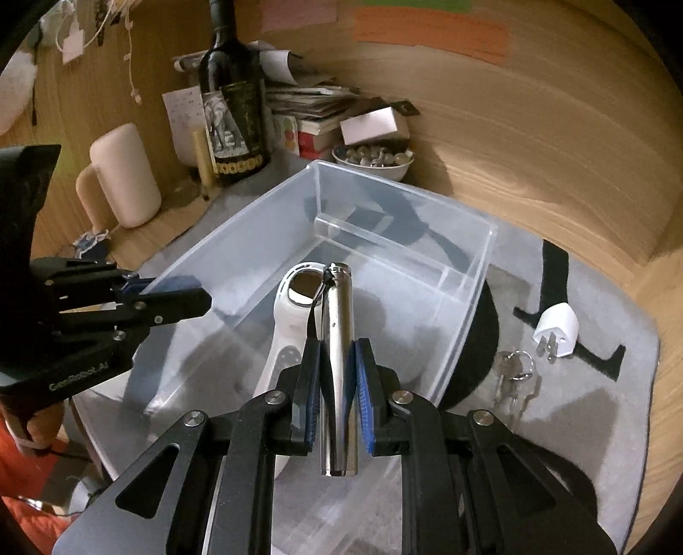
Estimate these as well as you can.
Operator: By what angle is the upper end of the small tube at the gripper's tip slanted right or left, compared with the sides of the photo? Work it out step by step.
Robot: Ends: upper (338, 263); lower (339, 476)
Result: 0 degrees.
